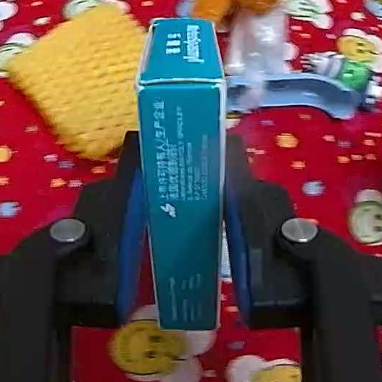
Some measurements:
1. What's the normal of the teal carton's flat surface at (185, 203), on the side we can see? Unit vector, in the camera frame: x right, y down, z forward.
(0.02, 0.60, -0.80)
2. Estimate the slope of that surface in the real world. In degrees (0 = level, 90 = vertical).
63 degrees
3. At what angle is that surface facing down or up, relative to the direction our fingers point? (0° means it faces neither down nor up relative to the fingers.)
1 degree down
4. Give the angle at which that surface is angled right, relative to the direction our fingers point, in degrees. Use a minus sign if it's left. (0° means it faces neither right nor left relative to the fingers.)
0
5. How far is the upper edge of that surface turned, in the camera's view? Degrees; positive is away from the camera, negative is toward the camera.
-38
